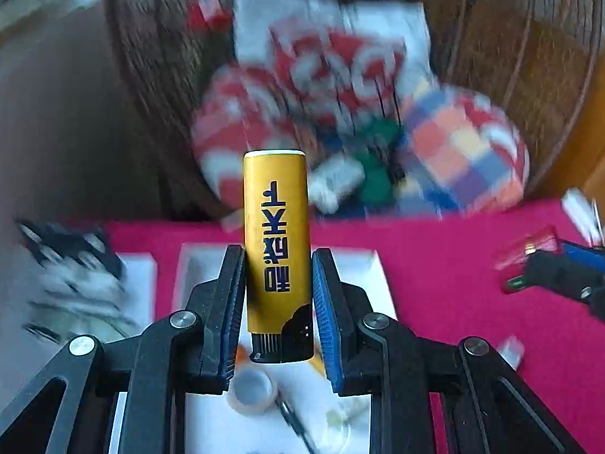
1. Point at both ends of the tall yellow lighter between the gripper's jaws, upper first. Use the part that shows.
[271, 150] and [282, 362]
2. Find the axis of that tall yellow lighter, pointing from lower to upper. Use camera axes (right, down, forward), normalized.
(-0.06, -1.00, 0.05)
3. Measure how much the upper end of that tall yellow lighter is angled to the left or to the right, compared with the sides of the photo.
3° left
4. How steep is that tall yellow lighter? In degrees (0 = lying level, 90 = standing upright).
35°
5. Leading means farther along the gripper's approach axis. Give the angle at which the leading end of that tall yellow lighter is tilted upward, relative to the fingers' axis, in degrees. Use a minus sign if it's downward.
64
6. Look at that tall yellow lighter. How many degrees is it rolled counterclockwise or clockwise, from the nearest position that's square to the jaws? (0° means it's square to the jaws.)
3° CCW
